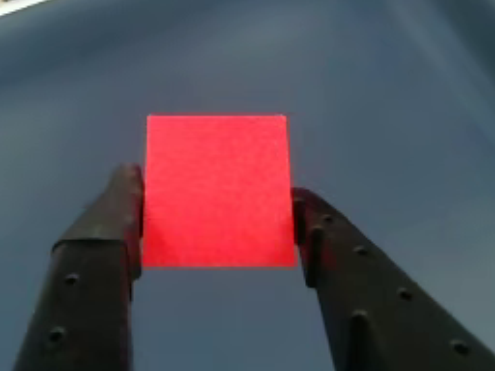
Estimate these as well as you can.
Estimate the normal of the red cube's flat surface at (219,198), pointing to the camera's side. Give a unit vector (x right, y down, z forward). x=0.07, y=-0.03, z=-1.00
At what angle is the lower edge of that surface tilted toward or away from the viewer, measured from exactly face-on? 0°
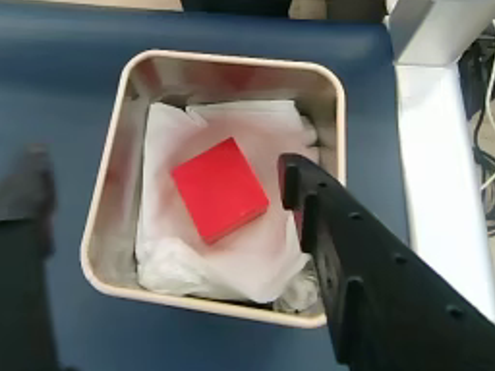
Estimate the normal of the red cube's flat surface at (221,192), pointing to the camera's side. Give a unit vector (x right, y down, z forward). x=0.05, y=-0.15, z=-0.99
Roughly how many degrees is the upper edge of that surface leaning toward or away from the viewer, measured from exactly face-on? 8° away
